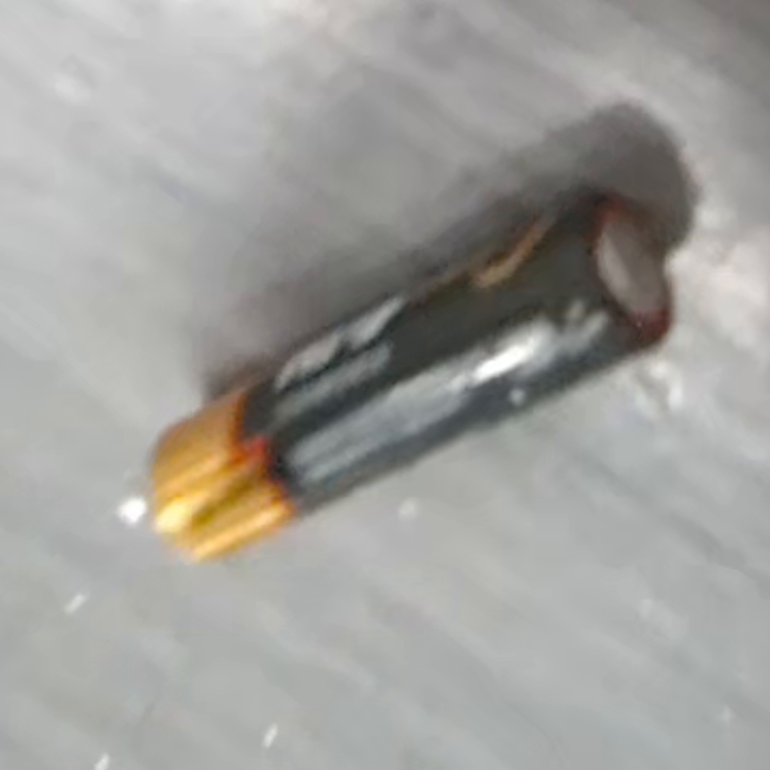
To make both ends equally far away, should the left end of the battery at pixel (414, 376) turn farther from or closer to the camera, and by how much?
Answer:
turn it 33° closer to the camera
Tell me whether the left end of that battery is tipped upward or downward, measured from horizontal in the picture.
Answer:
downward
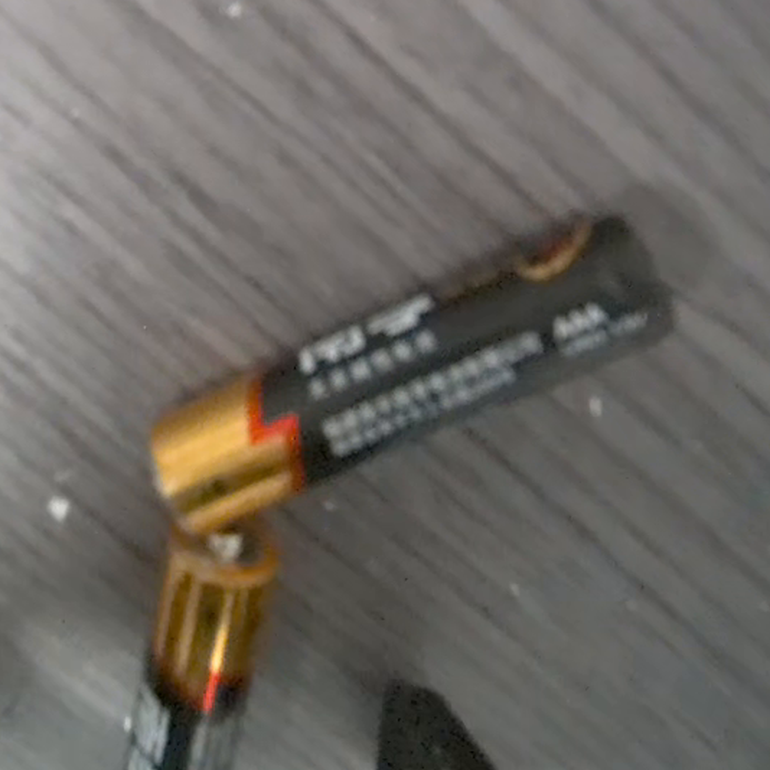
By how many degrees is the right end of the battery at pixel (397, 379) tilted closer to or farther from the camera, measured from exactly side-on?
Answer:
0°
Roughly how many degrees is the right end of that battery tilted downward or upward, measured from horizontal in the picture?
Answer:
25° upward
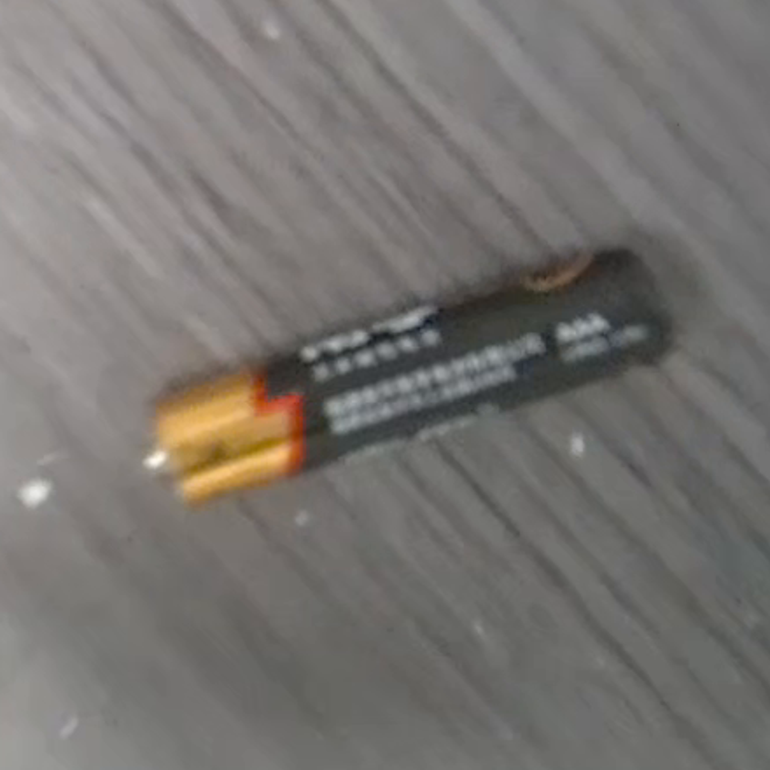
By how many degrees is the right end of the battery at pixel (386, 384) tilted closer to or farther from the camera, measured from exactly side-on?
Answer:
8° farther from the camera
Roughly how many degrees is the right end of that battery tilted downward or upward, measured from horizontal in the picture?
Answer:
17° upward
